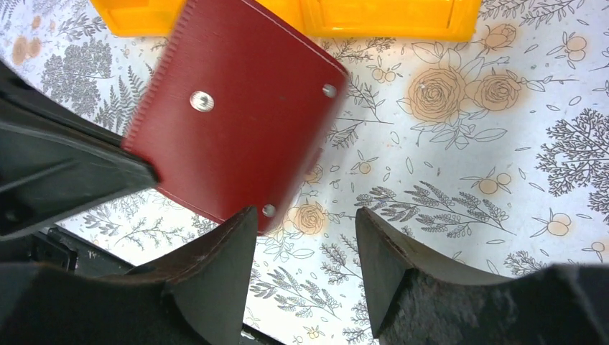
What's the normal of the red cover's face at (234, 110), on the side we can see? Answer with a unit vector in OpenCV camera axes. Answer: x=0.15, y=0.21, z=-0.97
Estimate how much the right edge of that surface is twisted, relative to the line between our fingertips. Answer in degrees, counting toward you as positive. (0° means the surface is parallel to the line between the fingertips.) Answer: -9
